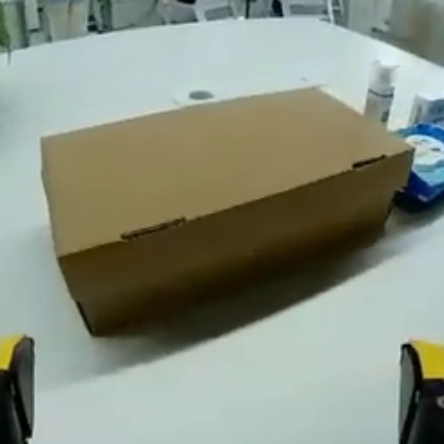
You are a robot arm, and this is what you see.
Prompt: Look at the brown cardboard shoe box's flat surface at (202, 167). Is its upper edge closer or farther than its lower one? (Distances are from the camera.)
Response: farther

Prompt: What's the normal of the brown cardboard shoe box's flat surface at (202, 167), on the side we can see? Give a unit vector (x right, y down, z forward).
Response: (0.01, -0.75, -0.66)

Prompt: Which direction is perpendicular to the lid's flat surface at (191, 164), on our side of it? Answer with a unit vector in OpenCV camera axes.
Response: (0.01, -0.75, -0.66)

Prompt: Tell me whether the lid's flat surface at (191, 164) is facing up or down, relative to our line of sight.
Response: up

